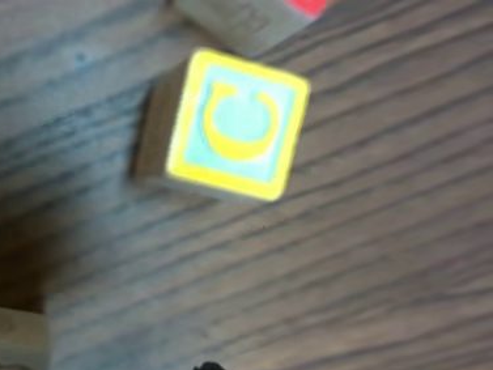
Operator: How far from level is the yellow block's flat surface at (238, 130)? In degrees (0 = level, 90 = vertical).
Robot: 1°
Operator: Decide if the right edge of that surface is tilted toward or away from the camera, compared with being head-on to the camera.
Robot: away
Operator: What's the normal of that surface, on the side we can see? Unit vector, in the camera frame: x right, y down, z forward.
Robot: x=0.47, y=0.01, z=-0.88
